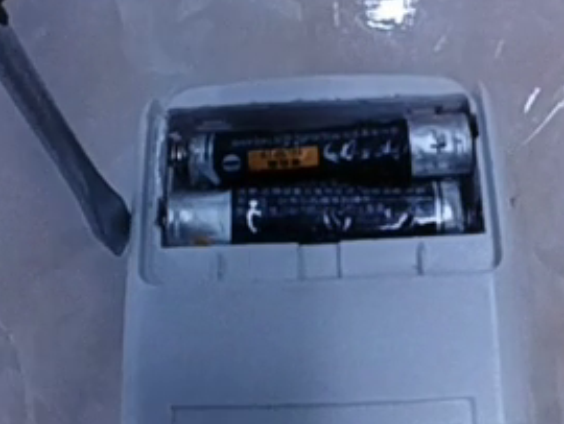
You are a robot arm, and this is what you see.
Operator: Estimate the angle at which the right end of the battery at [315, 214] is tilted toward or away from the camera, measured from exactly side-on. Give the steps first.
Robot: Ends: right [466, 210]; left [163, 218]
Axis, left to right (right, down, forward): x=1.00, y=-0.03, z=-0.09
Result: toward the camera by 3°
